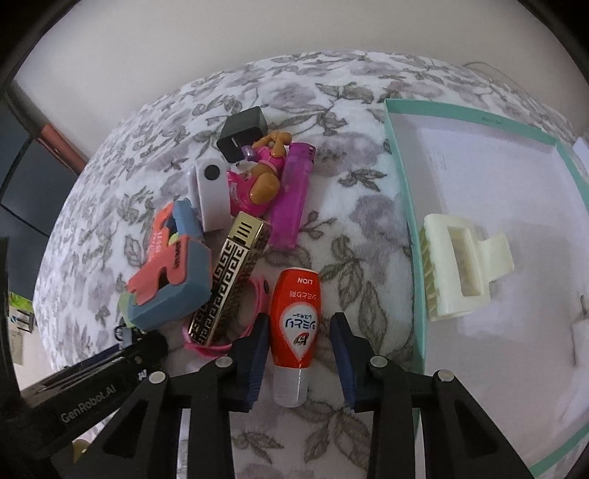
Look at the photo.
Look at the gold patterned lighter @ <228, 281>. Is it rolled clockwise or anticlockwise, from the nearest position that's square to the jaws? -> clockwise
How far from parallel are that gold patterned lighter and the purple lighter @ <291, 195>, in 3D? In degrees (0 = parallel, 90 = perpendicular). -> 20 deg
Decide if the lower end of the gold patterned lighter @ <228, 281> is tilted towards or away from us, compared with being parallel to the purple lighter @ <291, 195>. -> away from us
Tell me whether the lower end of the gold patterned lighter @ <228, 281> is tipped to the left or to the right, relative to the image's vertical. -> to the left
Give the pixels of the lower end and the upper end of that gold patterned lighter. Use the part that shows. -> <204, 346> and <256, 217>
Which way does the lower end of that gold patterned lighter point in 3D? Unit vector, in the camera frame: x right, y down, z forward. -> (-0.43, 0.90, 0.03)
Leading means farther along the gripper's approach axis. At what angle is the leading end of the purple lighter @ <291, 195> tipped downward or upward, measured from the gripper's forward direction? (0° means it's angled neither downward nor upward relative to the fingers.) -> 68 deg upward
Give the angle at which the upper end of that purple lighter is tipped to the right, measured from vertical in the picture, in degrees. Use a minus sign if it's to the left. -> 12
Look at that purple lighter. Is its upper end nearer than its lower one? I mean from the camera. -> no
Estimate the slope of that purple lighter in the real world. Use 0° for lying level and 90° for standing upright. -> 11 deg
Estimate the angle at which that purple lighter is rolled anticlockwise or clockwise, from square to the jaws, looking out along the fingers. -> 11 deg clockwise
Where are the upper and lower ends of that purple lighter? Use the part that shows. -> <302, 142> and <280, 249>
